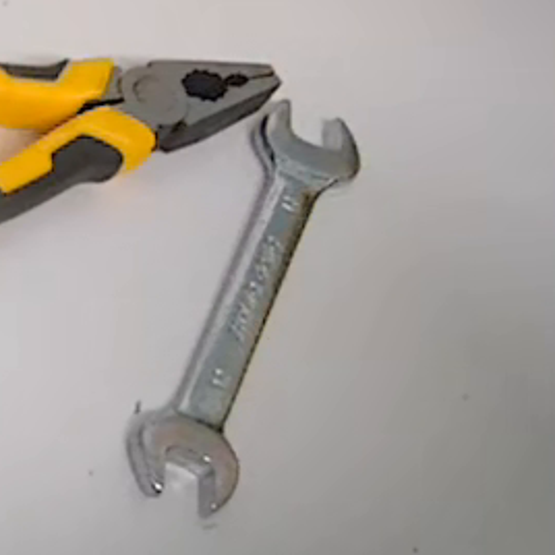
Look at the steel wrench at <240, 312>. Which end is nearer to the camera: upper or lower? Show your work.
Ends: lower <161, 501>; upper <322, 113>
Axis, upper to lower (right, down, forward): x=-0.24, y=0.64, z=-0.73
Result: lower
